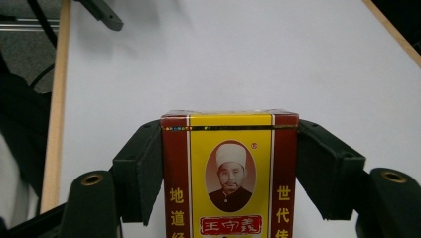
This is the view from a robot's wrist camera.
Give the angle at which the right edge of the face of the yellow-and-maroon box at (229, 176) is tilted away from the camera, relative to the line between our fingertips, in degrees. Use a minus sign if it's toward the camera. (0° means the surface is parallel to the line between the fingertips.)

1

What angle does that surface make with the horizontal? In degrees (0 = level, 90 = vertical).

38 degrees

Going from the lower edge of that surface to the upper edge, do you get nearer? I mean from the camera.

yes

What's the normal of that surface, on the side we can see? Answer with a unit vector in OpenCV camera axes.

[0.02, 0.14, -0.99]

